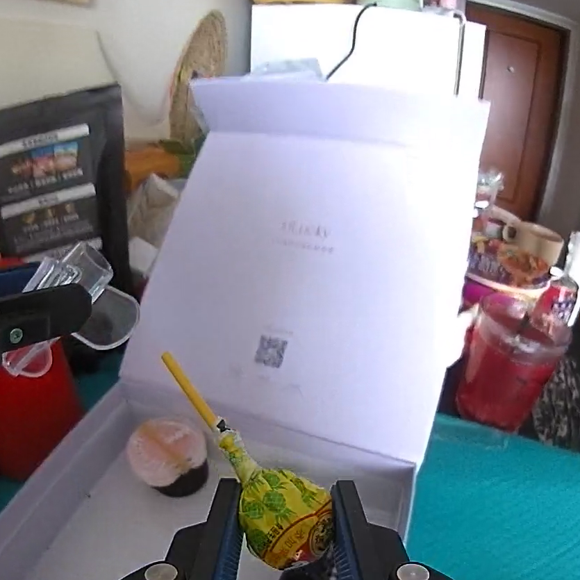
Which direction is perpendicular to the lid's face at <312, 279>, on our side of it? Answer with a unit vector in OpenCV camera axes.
(-0.22, -0.33, -0.92)

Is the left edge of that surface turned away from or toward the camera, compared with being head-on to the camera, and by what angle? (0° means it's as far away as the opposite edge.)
11 deg away from the camera

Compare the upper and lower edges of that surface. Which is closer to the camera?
the lower edge

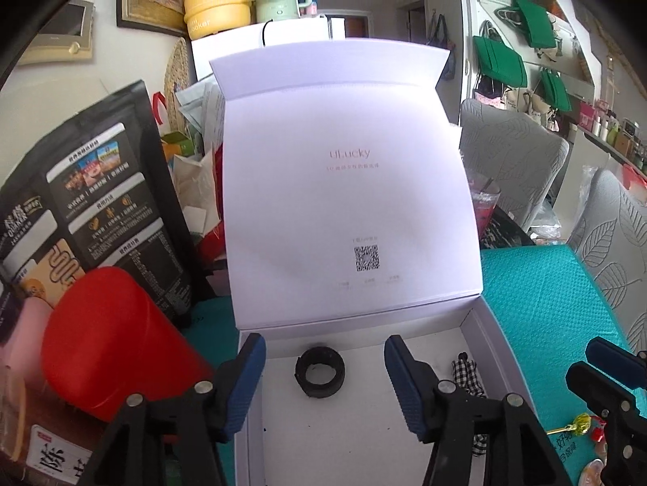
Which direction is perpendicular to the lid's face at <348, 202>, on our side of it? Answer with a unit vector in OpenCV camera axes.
(0.02, -0.11, -0.99)

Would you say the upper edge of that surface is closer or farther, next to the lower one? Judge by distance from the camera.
farther

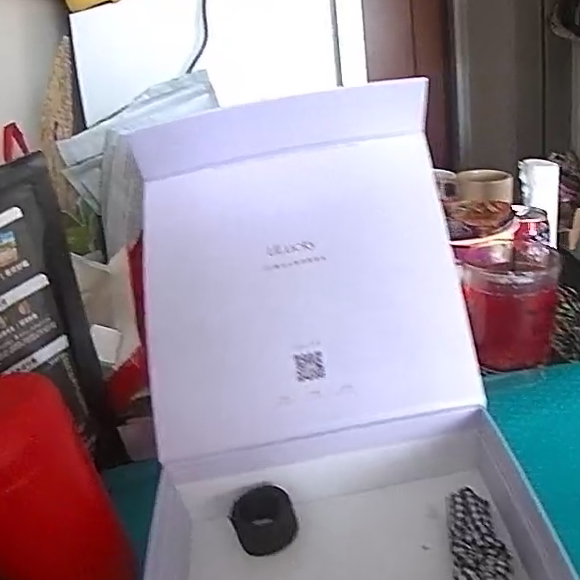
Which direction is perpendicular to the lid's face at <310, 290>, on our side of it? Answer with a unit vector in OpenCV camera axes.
(-0.12, -0.38, -0.92)

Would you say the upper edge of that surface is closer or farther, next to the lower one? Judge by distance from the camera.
farther

